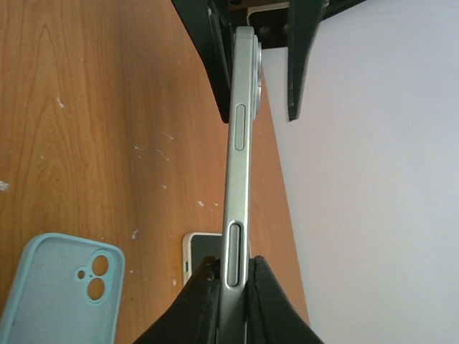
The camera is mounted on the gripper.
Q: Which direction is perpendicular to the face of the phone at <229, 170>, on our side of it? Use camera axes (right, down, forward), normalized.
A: (-0.04, -0.38, -0.92)
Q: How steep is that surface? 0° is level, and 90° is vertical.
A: 62°
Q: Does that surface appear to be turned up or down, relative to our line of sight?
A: up
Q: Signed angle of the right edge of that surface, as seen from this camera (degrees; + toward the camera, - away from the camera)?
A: 3
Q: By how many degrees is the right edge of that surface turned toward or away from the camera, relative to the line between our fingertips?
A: toward the camera by 1°
